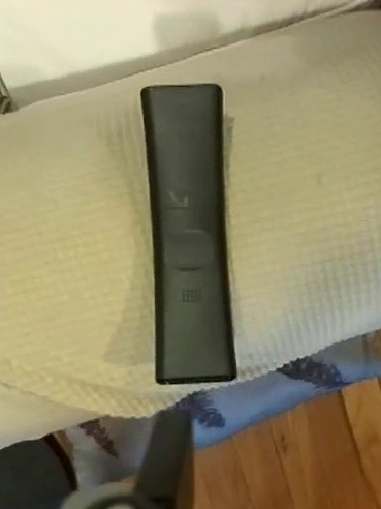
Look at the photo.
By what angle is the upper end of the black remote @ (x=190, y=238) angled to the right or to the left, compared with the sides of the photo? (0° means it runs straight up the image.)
to the left by 2°
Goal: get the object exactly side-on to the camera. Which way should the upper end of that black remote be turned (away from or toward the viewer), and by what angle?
turn it toward the viewer by 10°
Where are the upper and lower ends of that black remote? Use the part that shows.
(x=185, y=84) and (x=194, y=382)
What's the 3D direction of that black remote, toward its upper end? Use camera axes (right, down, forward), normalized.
x=-0.03, y=-0.99, z=0.14
